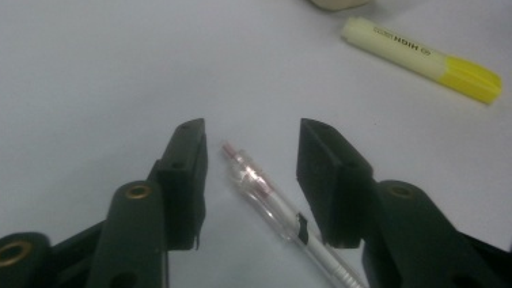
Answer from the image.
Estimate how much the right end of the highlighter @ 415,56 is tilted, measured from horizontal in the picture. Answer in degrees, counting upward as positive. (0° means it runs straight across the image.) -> -23
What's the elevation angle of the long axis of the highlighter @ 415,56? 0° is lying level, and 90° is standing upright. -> 0 degrees
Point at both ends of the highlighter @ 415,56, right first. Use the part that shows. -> 501,92 and 345,26
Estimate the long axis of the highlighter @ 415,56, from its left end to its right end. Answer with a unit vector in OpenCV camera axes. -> [0.88, 0.47, -0.07]
